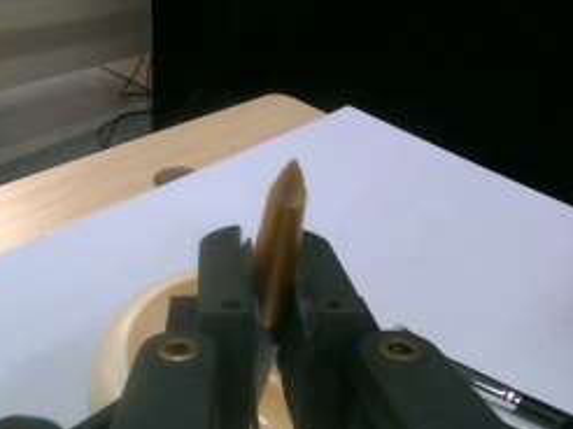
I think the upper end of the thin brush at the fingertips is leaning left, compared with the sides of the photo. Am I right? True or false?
false

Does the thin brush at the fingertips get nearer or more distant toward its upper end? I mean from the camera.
nearer

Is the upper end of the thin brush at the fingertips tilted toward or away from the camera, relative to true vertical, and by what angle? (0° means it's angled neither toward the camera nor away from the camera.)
away by 12°

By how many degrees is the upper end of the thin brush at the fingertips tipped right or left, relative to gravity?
left by 4°

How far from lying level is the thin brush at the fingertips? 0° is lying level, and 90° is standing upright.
77°

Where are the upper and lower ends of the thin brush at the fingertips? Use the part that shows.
column 294, row 159 and column 266, row 329

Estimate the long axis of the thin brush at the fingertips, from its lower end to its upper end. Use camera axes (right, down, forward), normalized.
[0.15, -0.92, -0.37]

